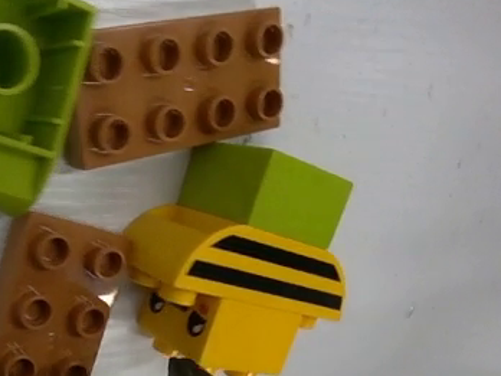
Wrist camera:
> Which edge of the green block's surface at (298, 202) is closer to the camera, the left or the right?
left
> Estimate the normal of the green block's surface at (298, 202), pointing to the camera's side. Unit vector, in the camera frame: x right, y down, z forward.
x=0.66, y=0.15, z=-0.74
